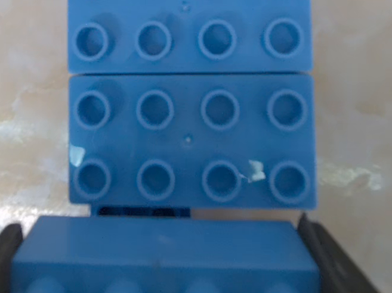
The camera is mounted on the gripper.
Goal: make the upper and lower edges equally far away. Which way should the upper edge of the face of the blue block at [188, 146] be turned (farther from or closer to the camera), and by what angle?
turn it 12 degrees farther from the camera

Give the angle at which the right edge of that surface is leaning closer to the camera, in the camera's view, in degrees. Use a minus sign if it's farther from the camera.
-1

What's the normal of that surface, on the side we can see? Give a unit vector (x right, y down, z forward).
(0.03, 0.21, -0.98)

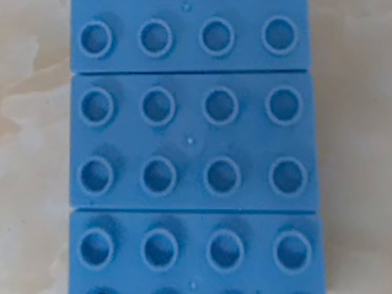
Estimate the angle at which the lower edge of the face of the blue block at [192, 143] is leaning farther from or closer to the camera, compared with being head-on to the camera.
2 degrees closer

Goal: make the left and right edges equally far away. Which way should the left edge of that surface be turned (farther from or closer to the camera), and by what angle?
turn it 5 degrees closer to the camera

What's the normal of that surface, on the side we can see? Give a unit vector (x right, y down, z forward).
(-0.08, -0.03, -1.00)

